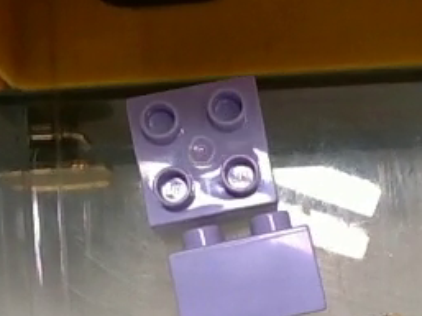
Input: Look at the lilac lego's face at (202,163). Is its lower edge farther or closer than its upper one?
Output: closer
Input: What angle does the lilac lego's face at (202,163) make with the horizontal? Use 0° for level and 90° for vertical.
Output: 1°
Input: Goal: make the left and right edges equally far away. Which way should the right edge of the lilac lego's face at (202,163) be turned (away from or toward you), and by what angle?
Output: turn it 4° away from me
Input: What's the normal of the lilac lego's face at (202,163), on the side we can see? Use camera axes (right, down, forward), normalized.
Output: [-0.05, -0.25, -0.97]
